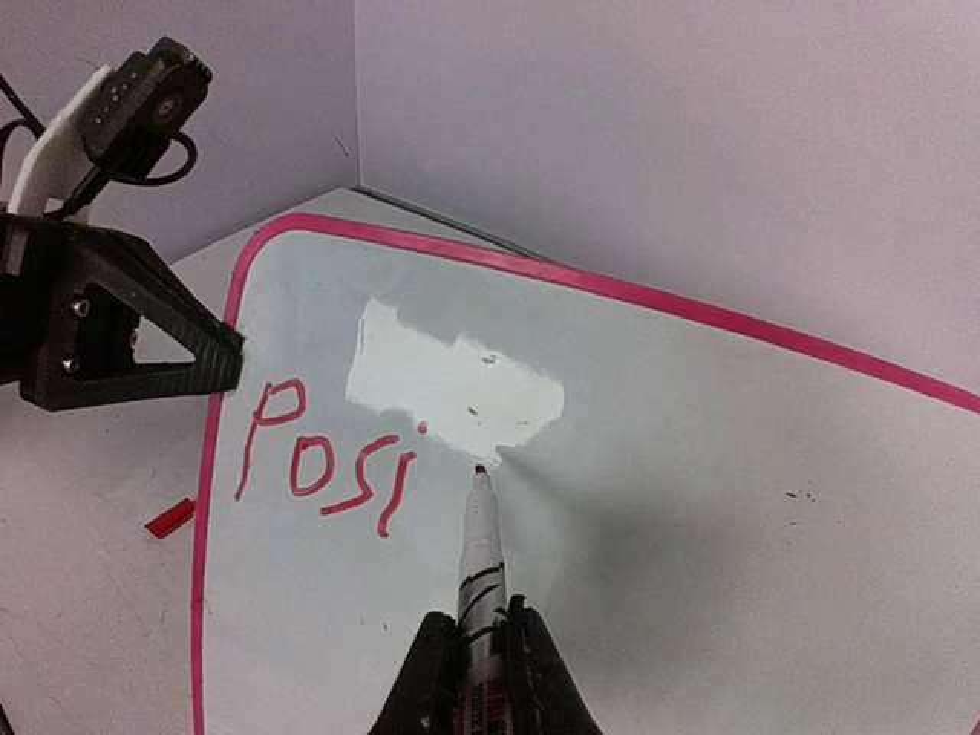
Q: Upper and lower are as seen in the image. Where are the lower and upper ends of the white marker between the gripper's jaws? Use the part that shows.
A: (483, 734) and (484, 466)
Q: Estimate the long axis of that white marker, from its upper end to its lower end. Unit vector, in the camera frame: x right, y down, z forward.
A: x=0.01, y=0.34, z=-0.94
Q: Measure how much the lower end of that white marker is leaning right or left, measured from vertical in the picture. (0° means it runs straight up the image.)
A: 0°
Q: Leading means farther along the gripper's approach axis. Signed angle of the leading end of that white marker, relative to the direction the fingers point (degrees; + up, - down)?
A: -6
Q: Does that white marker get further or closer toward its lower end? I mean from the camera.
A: Closer
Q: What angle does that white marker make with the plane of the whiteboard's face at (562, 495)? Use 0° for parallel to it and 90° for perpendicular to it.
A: 69°
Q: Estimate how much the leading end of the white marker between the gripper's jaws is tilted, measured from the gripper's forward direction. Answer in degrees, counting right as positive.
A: 1
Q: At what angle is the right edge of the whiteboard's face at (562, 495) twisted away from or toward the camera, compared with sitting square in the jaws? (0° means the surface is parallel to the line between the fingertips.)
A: 13° toward
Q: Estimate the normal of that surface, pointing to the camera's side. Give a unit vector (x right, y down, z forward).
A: x=-0.20, y=0.05, z=-0.98
